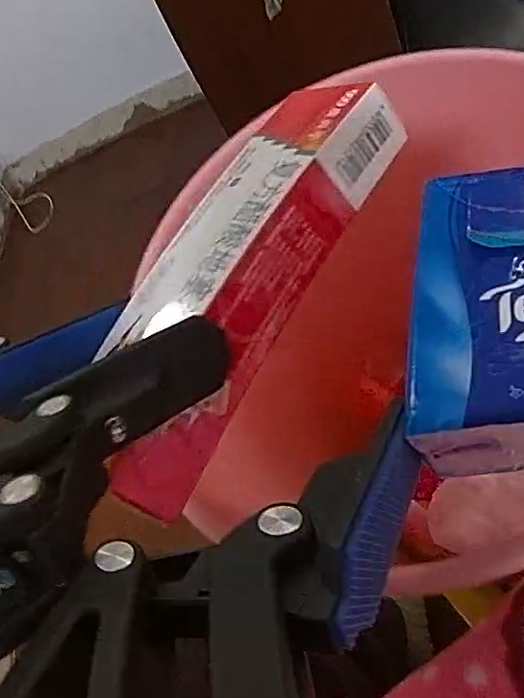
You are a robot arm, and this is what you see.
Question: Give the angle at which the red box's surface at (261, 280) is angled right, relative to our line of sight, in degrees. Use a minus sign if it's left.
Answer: 32

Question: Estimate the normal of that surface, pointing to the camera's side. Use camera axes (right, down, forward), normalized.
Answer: x=0.53, y=0.13, z=-0.84

